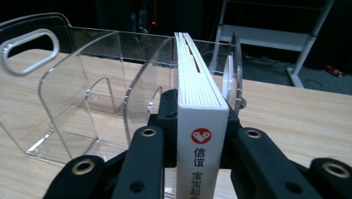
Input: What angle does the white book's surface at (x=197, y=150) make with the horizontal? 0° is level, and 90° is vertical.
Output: 76°
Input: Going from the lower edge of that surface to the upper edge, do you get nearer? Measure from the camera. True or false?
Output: true
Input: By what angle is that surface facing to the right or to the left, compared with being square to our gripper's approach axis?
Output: 1° right
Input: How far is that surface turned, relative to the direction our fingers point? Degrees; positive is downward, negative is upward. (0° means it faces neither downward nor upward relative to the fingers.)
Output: 7
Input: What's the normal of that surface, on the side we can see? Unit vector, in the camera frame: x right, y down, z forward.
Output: x=0.02, y=0.42, z=-0.91
